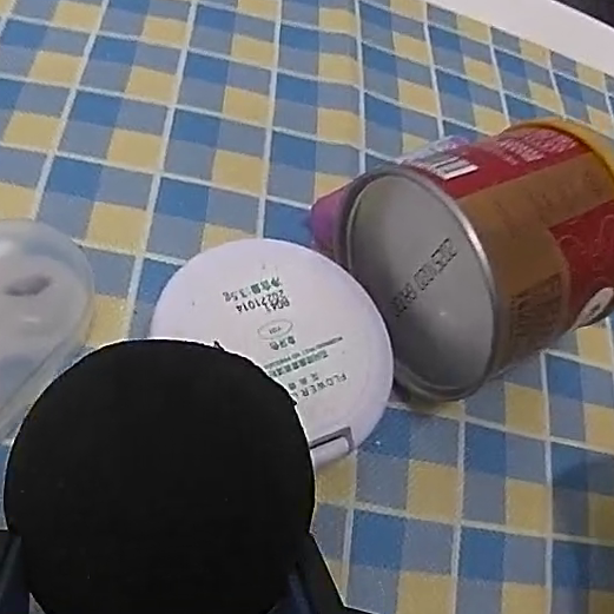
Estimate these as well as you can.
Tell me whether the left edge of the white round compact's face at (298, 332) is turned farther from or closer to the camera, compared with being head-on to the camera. closer
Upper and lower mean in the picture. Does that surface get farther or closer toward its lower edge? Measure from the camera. closer
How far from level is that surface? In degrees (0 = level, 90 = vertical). 1 deg
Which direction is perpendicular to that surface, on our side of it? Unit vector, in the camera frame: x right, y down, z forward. x=0.30, y=-0.47, z=-0.83
